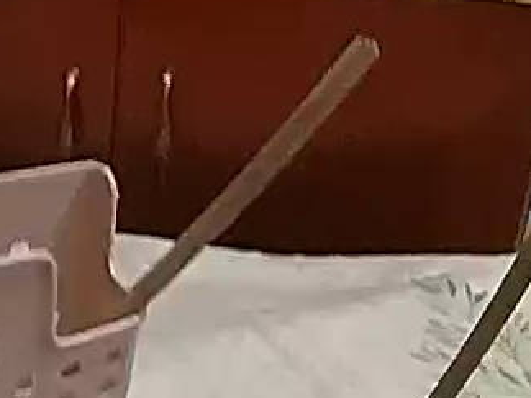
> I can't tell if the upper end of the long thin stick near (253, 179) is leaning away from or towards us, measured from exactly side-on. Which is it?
towards us
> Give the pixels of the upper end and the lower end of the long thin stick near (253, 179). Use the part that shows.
(374, 40) and (124, 312)
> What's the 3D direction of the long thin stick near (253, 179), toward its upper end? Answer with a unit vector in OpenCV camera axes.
[0.67, -0.68, -0.31]
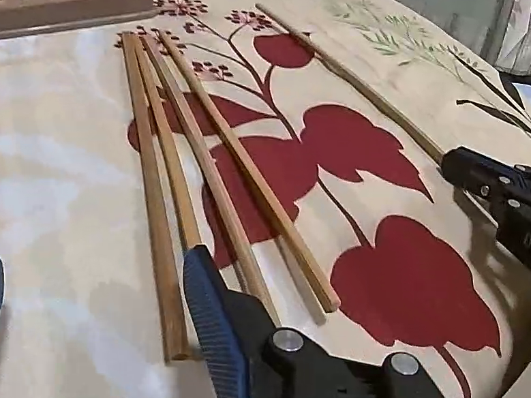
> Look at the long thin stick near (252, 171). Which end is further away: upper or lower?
the upper end
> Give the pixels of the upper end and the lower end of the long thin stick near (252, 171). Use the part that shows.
(160, 35) and (331, 313)
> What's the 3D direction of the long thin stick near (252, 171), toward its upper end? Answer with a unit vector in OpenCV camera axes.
[-0.43, -0.70, 0.57]
